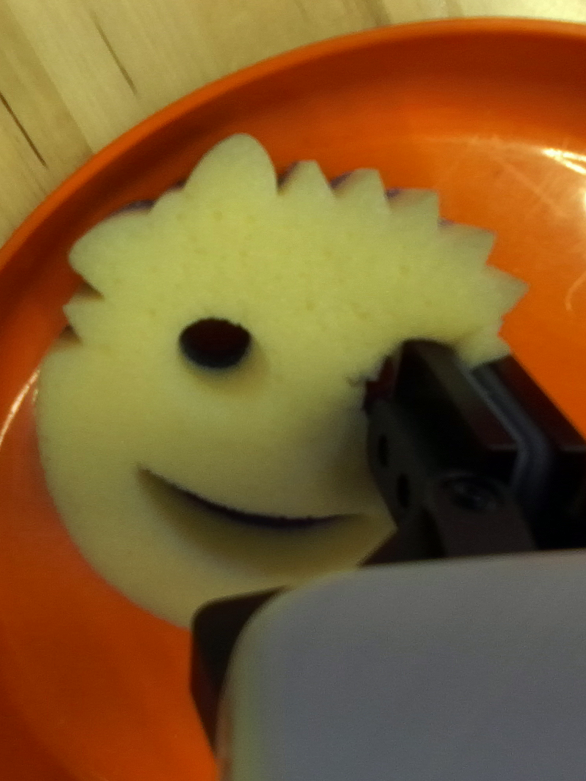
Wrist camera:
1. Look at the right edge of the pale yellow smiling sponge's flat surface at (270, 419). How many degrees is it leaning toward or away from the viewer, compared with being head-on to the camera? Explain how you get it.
Normal (right, down, forward): x=0.05, y=0.37, z=-0.93
Result: 2° away
